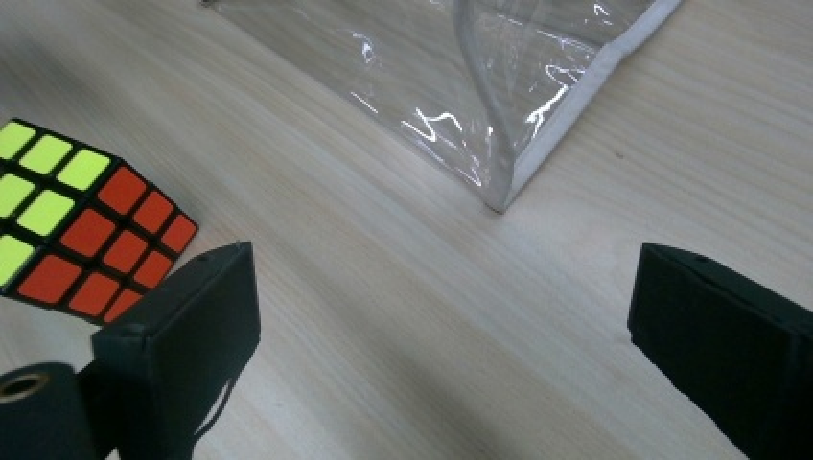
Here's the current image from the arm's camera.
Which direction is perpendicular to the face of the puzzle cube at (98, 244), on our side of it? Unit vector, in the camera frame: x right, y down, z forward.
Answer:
[0.92, 0.32, -0.24]
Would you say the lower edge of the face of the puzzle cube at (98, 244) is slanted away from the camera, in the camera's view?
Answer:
yes
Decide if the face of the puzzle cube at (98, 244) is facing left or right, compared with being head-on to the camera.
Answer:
right
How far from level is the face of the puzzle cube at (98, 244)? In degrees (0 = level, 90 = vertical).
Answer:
89 degrees
